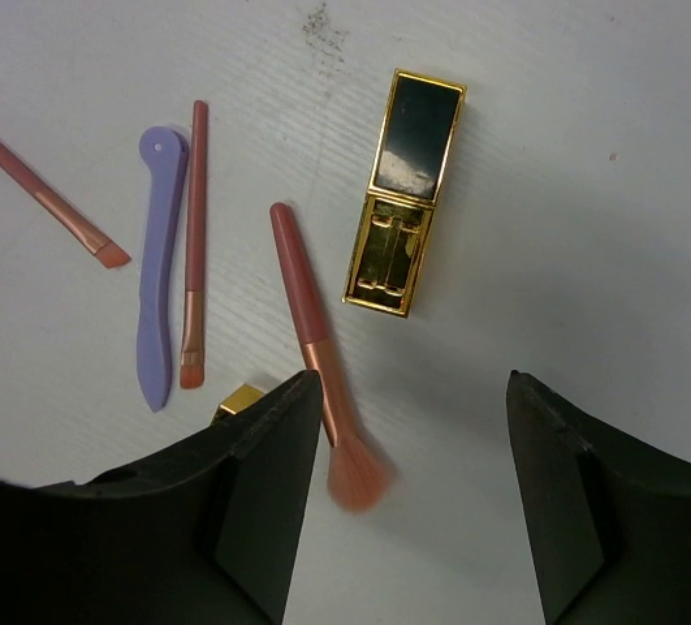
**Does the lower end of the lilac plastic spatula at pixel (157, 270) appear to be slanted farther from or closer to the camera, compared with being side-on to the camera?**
farther

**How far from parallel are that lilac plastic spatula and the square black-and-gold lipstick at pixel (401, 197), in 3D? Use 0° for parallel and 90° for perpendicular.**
5 degrees

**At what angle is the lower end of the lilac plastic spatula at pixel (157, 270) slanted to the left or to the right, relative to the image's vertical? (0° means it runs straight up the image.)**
4 degrees left

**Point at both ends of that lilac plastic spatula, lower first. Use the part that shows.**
(147, 410) and (168, 128)

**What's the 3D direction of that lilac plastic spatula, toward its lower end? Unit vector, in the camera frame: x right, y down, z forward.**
x=-0.15, y=0.96, z=0.24

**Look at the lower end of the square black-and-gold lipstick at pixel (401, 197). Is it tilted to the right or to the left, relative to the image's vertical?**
left

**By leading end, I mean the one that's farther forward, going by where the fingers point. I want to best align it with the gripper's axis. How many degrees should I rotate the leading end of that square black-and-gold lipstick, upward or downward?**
turn it 54 degrees down

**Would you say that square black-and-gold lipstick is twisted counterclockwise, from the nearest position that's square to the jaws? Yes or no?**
no

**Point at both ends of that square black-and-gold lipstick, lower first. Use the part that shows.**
(372, 308) and (434, 77)

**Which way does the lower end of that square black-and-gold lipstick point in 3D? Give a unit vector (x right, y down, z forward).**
x=-0.23, y=0.94, z=0.26

